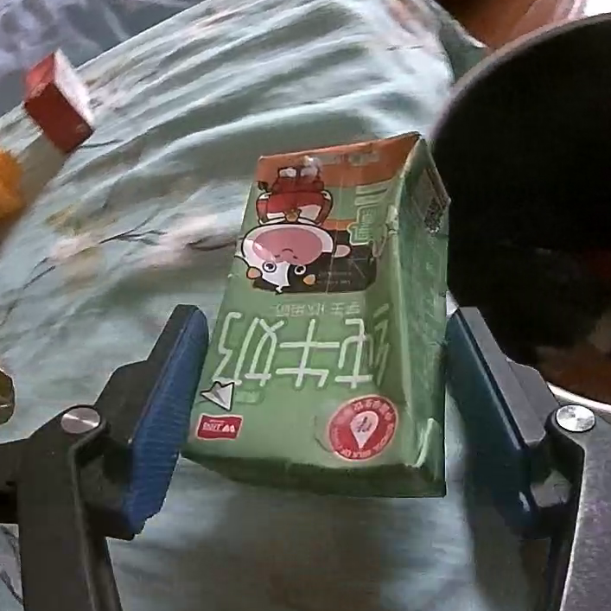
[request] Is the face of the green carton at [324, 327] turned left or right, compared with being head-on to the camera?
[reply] left
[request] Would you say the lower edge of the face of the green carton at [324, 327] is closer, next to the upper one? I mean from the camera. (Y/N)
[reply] Y
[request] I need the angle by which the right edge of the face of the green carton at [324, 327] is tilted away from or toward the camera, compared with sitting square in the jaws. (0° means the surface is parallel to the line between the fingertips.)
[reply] 21 degrees toward
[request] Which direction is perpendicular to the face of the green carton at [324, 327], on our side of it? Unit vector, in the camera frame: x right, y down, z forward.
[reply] (-0.38, -0.44, -0.81)
